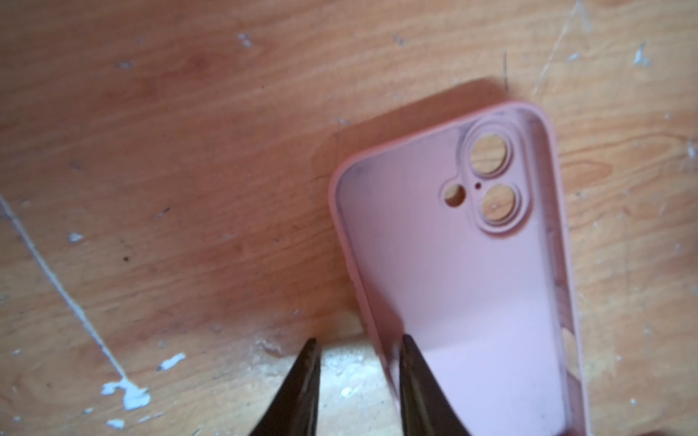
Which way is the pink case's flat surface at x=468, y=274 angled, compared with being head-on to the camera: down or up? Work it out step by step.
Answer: Normal (right, down, forward): x=0.04, y=0.22, z=-0.97
Result: down
